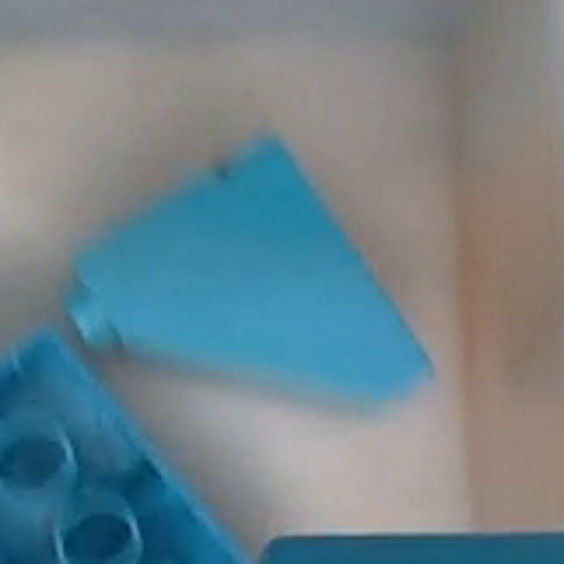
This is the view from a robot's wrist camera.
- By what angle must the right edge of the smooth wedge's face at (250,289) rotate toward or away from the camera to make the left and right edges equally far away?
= Turn it 5 deg toward the camera
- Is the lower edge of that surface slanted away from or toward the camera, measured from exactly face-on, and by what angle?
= 8 deg toward the camera
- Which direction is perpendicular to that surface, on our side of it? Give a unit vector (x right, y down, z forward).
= x=0.11, y=-0.14, z=-0.98
